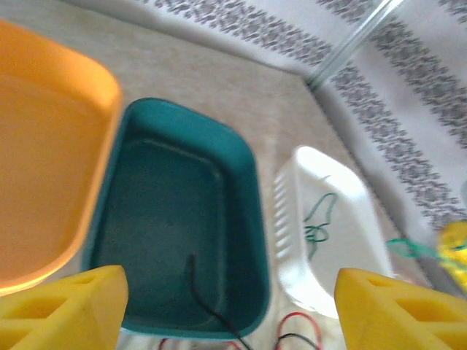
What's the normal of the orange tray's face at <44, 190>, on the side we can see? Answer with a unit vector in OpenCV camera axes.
x=0.52, y=-0.54, z=-0.67

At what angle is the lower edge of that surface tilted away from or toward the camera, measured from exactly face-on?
30° toward

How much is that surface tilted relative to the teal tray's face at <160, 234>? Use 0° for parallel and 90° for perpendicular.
1°

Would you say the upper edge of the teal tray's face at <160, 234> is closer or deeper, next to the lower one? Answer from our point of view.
deeper

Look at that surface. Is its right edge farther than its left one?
yes

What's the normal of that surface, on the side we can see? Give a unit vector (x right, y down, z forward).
x=0.53, y=-0.54, z=-0.66

